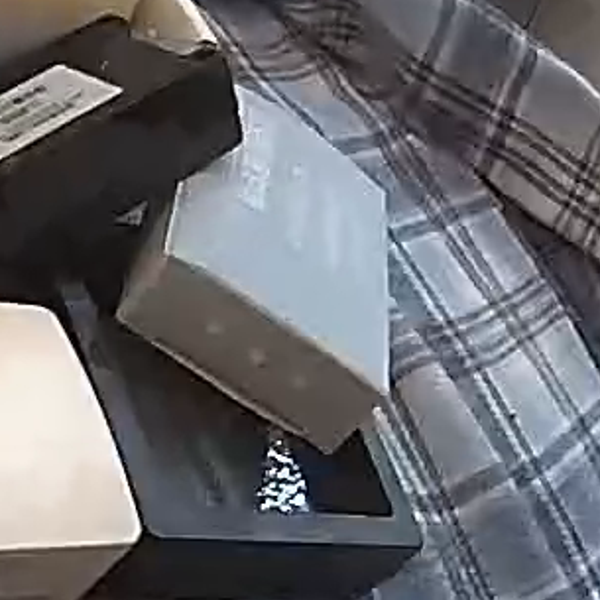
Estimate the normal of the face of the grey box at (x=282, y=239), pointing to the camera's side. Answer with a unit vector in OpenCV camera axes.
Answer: (0.58, -0.59, -0.55)
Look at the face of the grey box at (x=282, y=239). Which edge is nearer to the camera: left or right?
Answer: left
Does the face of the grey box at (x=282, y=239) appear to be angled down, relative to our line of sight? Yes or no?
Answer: no
